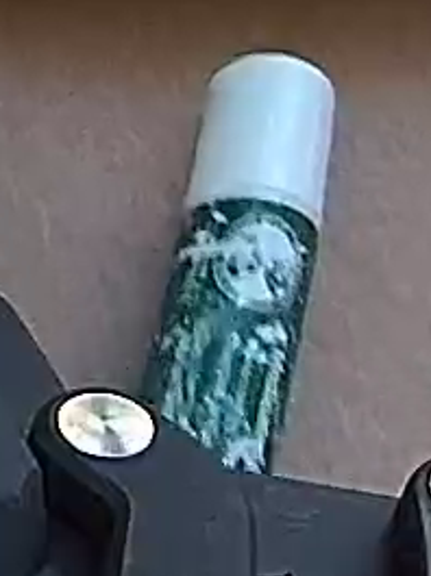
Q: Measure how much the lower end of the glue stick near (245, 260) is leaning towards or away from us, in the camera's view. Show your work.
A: Ends: lower (201, 464); upper (276, 53)
Axis, upper to lower (right, down, forward): x=-0.15, y=0.89, z=-0.44
Result: 28° towards us
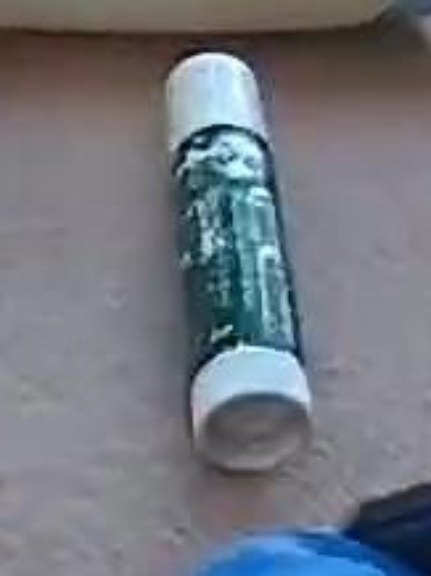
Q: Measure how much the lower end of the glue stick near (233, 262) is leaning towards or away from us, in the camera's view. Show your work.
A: Ends: lower (256, 472); upper (201, 53)
Axis, upper to lower (right, down, forward): x=0.08, y=0.70, z=-0.70
Result: 47° towards us
